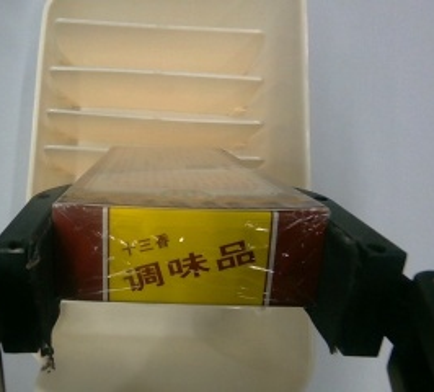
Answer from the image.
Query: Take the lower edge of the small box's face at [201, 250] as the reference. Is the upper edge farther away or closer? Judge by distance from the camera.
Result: Closer
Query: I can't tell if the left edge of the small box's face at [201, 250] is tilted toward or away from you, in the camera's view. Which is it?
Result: Toward me
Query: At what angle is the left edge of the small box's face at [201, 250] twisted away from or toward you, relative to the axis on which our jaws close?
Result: Away from me by 1 degree
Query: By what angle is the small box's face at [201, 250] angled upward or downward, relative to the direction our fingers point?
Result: Upward by 4 degrees
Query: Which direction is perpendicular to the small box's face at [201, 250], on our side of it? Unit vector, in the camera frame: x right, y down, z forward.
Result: x=0.19, y=0.24, z=-0.95
